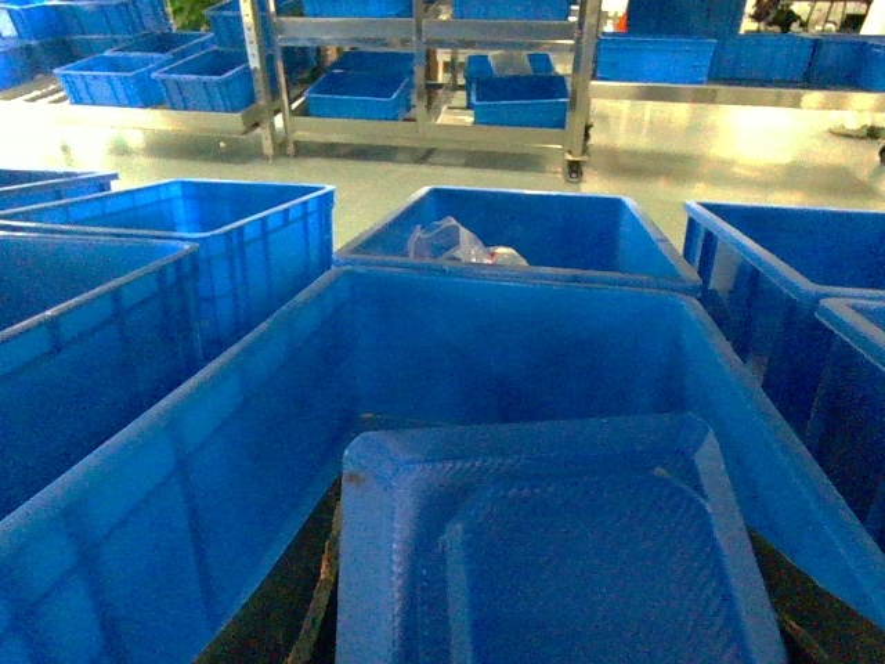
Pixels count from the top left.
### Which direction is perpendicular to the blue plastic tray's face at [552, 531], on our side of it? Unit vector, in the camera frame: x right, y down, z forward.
[-0.01, -0.49, -0.87]

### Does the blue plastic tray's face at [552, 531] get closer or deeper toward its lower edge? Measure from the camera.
closer

